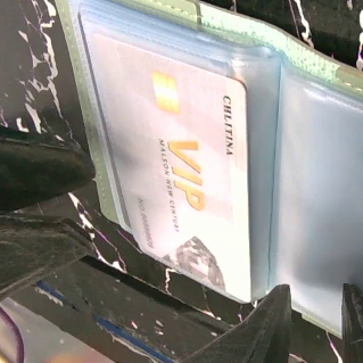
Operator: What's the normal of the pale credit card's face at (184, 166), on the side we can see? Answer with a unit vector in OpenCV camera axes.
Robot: (-0.68, 0.47, -0.56)
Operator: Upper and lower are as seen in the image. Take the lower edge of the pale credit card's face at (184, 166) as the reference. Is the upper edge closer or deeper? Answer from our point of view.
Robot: Closer.
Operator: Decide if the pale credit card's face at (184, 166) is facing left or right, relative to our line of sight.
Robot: Left.
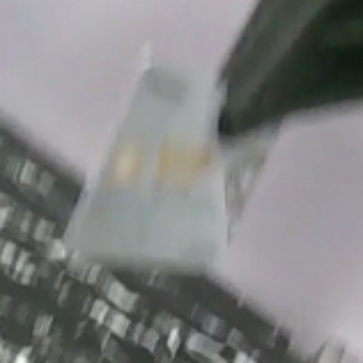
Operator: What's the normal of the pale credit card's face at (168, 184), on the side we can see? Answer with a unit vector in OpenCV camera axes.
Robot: (0.71, 0.38, -0.60)
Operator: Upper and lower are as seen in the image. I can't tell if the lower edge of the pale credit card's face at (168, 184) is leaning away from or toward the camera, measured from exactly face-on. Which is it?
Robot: Away.
